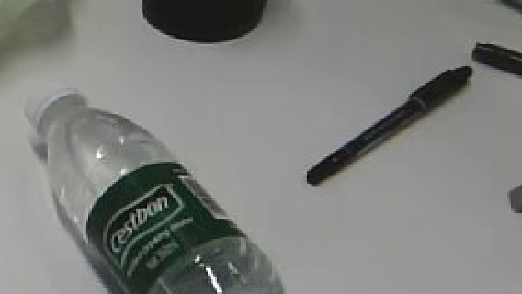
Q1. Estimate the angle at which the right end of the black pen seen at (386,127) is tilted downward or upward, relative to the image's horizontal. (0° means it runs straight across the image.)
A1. up by 35°

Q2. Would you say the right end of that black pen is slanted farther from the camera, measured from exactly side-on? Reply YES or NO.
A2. YES

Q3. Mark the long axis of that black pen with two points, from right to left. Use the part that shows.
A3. (470,67) and (308,182)

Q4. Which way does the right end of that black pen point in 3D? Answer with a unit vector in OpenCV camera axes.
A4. x=0.63, y=-0.44, z=0.64

